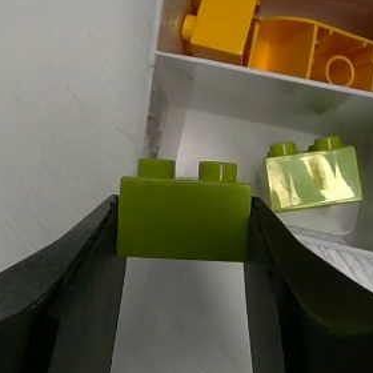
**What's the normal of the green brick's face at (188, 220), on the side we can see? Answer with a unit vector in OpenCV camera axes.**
[0.01, 0.05, -1.00]

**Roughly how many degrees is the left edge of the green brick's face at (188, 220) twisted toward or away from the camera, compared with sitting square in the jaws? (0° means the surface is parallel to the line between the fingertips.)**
toward by 3 degrees

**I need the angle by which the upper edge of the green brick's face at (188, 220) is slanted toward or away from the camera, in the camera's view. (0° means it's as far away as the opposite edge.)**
toward by 7 degrees

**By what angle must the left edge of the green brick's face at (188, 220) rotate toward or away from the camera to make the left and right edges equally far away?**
turn it away from the camera by 1 degree

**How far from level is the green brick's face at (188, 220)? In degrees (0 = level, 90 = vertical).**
7 degrees

